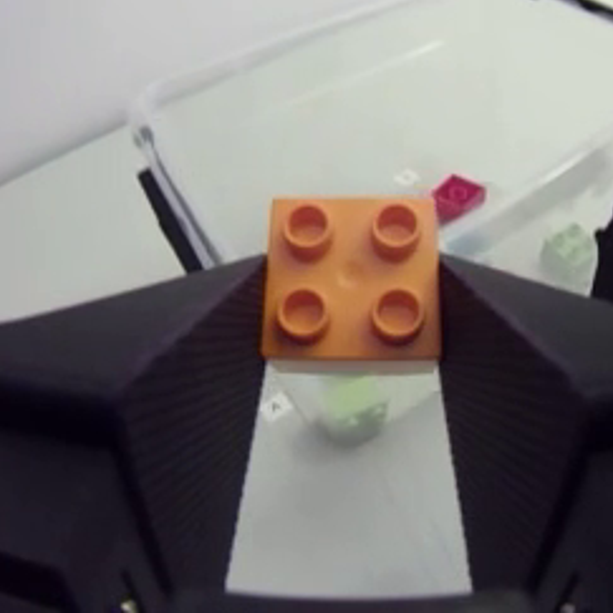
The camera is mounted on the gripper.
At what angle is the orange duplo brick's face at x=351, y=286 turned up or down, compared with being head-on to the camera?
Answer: up by 12°
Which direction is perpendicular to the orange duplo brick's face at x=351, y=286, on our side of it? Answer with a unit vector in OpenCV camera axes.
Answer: (-0.08, -0.18, -0.98)
